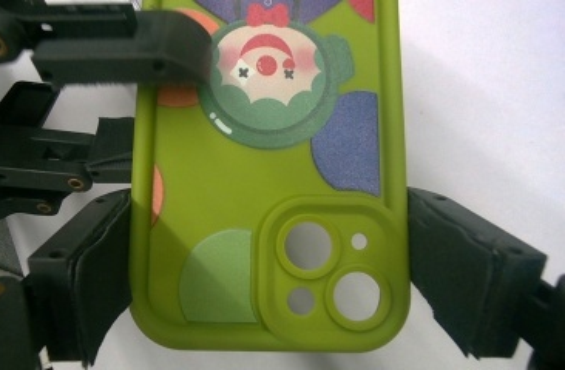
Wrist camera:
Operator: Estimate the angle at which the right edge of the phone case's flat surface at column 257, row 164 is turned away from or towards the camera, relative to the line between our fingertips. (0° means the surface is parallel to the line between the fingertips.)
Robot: Towards the camera by 3 degrees
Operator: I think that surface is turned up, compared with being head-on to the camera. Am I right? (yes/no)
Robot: Yes
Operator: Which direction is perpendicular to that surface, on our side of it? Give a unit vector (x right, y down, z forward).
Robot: (0.09, -0.08, -0.99)
